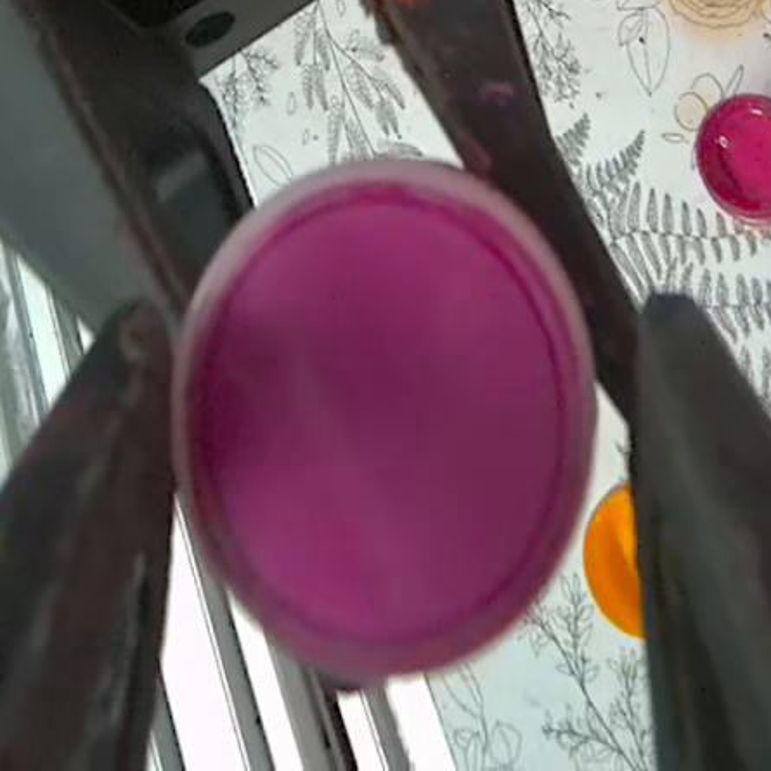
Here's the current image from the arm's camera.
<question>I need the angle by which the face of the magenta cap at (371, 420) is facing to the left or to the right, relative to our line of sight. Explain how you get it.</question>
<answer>Normal (right, down, forward): [-0.08, 0.19, -0.98]
Result: 5° to the left</answer>
